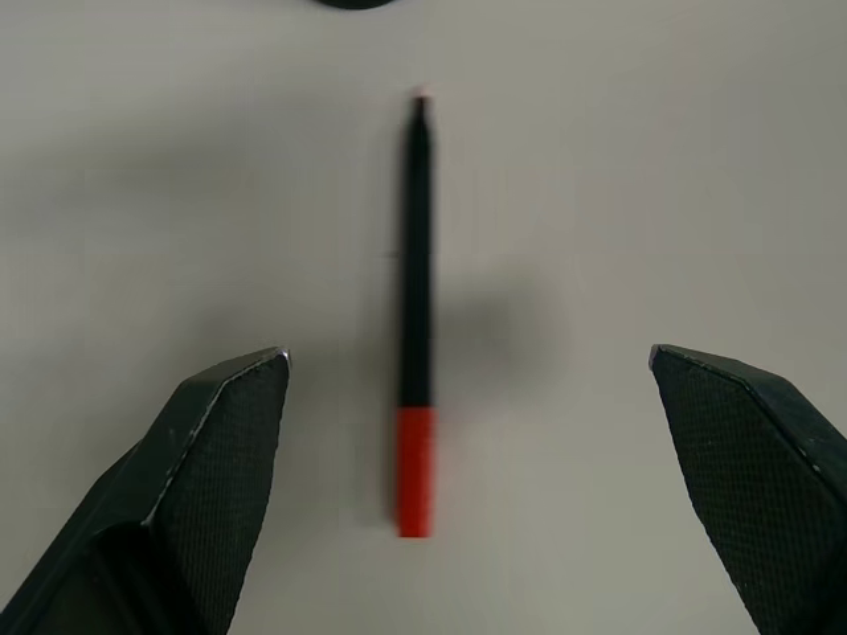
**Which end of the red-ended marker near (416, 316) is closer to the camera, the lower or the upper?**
lower

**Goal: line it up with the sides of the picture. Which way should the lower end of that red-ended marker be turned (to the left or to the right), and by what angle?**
0°

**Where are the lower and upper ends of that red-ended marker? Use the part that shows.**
(414, 537) and (417, 93)

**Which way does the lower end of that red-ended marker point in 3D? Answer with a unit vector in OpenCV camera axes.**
x=0.00, y=0.96, z=-0.29

